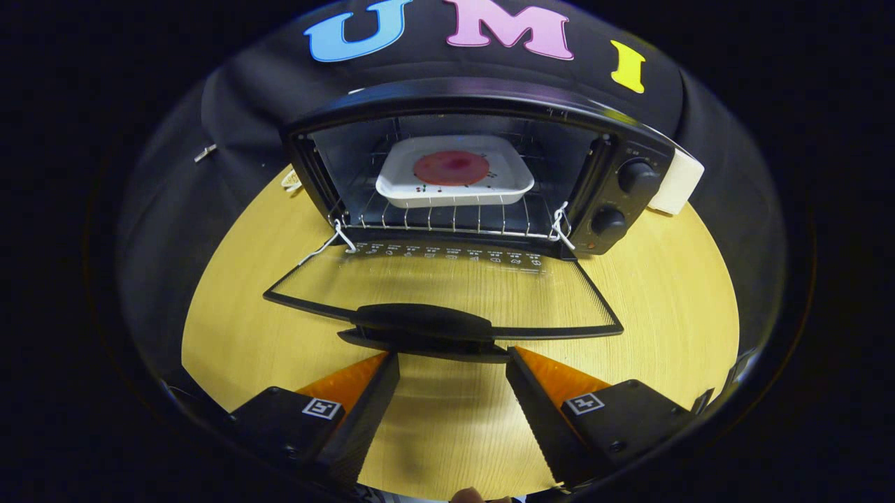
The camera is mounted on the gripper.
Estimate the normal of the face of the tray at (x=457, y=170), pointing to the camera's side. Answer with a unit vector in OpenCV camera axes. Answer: x=-0.07, y=-0.57, z=-0.82
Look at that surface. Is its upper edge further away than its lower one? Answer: Yes
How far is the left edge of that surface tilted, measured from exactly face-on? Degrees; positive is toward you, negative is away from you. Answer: -4
